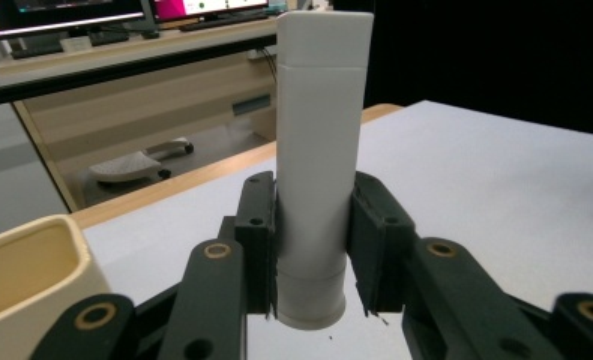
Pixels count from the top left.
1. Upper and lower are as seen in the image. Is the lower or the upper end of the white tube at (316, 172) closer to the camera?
upper
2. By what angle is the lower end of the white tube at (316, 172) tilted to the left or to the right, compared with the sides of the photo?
left by 3°
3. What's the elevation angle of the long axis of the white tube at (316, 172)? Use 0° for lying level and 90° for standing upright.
76°
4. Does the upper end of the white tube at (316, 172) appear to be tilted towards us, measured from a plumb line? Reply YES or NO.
NO
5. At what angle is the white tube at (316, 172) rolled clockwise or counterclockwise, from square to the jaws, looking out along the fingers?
CW by 1°
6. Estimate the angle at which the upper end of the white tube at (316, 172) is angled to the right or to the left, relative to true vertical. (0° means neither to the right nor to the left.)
right by 7°
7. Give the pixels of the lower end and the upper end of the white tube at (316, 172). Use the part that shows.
(308, 329) and (324, 12)
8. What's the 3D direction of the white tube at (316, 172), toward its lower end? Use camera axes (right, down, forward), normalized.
(-0.03, 0.96, 0.29)
